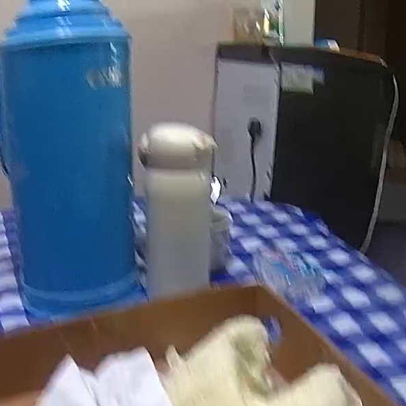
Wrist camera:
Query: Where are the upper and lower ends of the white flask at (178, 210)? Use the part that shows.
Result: (179, 122) and (178, 299)
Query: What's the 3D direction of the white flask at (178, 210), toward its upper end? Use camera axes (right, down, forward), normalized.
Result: (0.03, -0.95, -0.30)
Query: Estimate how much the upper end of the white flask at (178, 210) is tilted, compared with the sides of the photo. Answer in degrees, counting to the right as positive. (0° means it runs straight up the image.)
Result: 0
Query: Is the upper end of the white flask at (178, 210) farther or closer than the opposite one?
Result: closer
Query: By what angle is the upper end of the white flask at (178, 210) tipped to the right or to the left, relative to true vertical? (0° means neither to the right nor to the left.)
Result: left by 1°
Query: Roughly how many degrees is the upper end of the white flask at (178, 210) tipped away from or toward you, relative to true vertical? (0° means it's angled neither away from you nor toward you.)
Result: 0°
